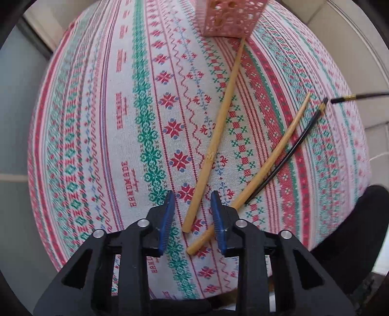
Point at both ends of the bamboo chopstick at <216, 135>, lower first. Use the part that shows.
<185, 232> and <243, 38>
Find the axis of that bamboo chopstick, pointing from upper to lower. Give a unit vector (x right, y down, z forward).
x=-0.31, y=0.94, z=-0.15
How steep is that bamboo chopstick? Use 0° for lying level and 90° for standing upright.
1°
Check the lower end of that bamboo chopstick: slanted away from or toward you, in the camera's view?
toward me
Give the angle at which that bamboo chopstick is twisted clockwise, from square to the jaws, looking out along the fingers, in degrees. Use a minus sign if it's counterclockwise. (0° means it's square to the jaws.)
19
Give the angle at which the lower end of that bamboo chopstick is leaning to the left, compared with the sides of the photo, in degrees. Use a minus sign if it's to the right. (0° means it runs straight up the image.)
17
